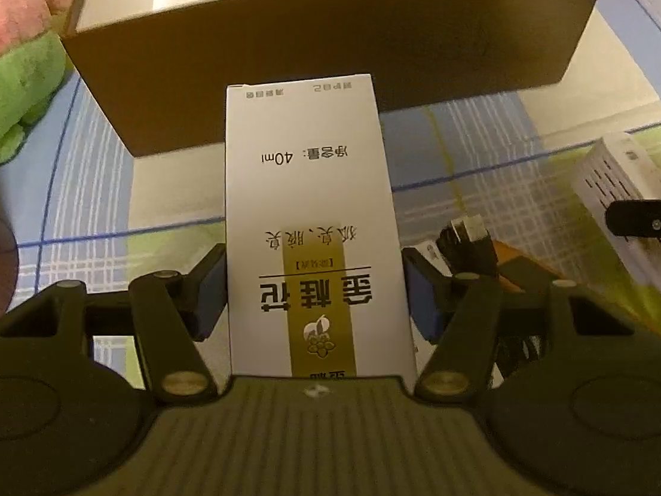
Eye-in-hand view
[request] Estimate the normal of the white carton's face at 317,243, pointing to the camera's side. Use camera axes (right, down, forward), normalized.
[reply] x=0.01, y=-0.17, z=-0.98
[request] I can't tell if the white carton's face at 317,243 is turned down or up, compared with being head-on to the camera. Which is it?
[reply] up
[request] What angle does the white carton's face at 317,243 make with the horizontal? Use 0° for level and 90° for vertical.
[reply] 11°
